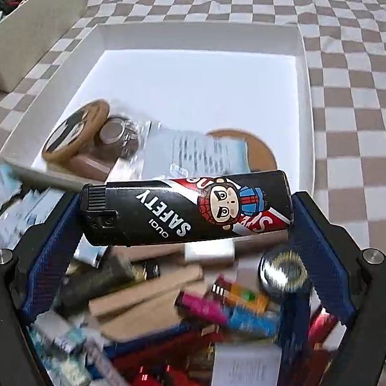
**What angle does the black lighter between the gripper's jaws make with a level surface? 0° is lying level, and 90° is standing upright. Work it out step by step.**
Ends: right (291, 199); left (80, 215)
Axis, left to right (right, down, forward): x=1.00, y=-0.08, z=0.05
Up: x=-0.11, y=-0.46, z=-0.88
Result: 7 degrees

